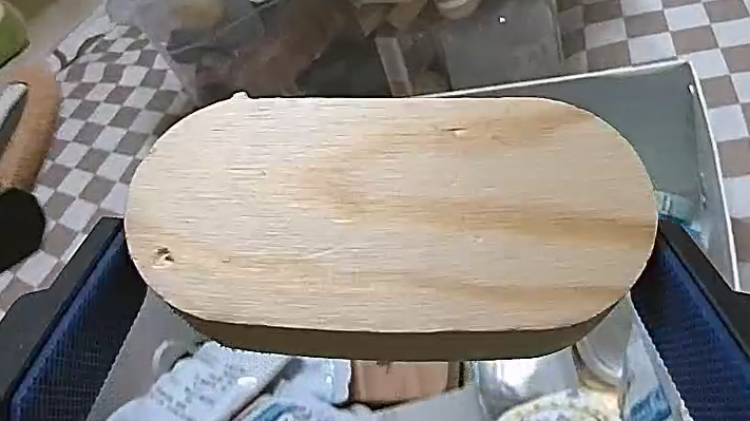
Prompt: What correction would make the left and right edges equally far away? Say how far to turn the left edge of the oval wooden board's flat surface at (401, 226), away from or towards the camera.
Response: turn it 1° towards the camera

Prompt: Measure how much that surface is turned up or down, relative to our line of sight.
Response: 25° up

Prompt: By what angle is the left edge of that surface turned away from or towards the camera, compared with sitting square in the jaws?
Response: 2° away

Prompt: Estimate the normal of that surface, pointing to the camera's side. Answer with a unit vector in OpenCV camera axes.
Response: x=-0.05, y=-0.45, z=-0.89

